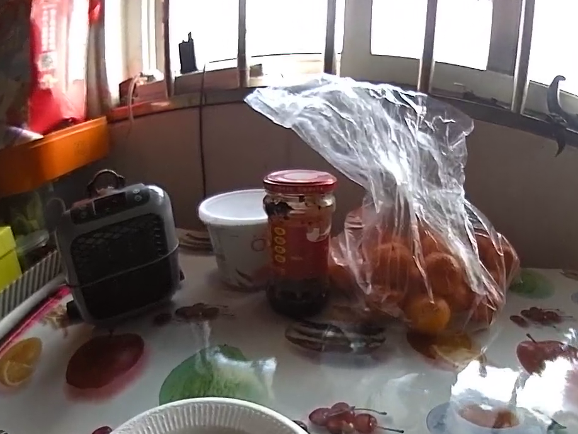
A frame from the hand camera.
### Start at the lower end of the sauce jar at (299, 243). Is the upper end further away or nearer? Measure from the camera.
Nearer.

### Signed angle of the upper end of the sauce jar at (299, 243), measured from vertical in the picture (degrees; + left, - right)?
-3

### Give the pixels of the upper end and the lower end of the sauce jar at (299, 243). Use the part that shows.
(303, 169) and (295, 316)

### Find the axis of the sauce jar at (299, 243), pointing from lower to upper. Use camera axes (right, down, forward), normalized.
x=0.03, y=-0.95, z=-0.32

